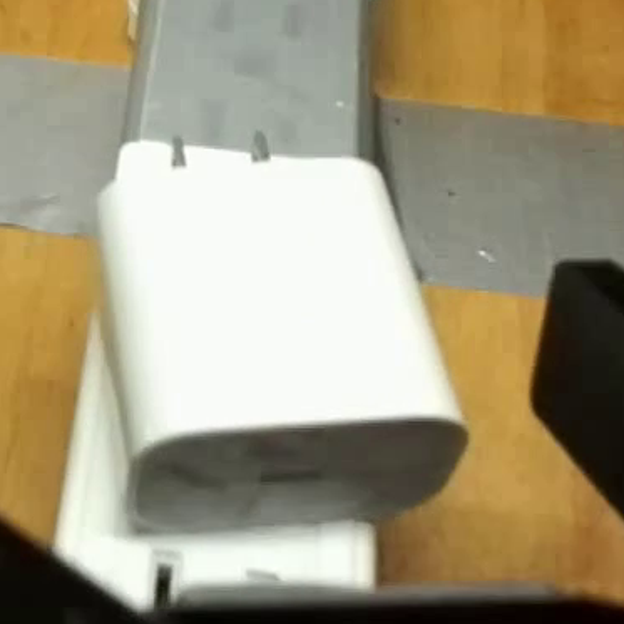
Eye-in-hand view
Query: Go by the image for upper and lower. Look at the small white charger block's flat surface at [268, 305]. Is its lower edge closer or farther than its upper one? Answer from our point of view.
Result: closer
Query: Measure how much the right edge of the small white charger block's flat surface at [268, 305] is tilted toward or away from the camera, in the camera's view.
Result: 10 deg away from the camera
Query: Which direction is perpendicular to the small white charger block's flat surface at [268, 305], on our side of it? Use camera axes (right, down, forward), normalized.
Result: x=0.15, y=-0.65, z=-0.75
